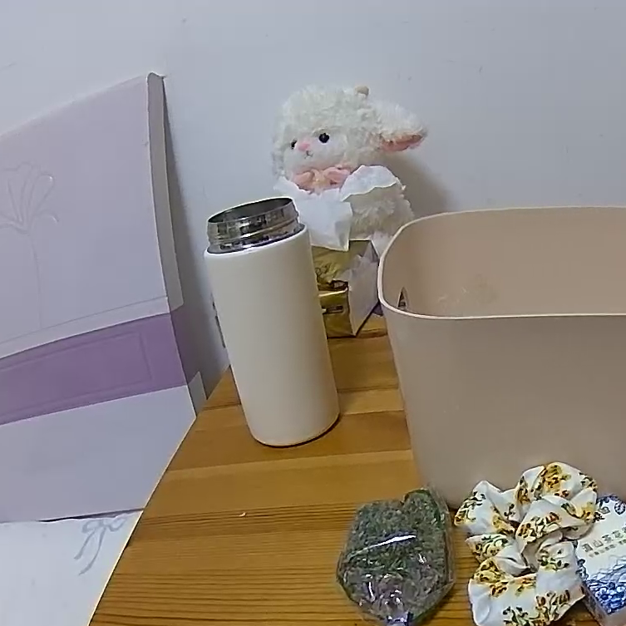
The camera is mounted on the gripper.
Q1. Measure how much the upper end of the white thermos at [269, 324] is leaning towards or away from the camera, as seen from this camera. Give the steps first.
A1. Ends: upper [249, 202]; lower [295, 446]
Axis, lower to upper (right, down, forward): (-0.16, -0.92, -0.35)
Result: towards by 21 deg

